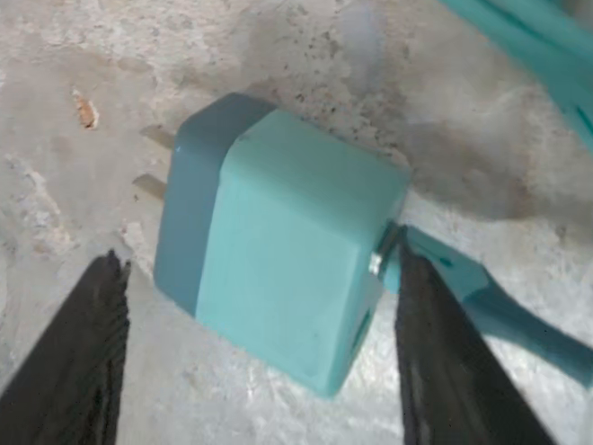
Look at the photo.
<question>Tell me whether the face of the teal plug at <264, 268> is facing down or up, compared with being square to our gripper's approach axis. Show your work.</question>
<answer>Normal (right, down, forward): x=-0.39, y=0.43, z=-0.82
Fingers: x=-0.06, y=-0.76, z=0.64
Result: Up</answer>
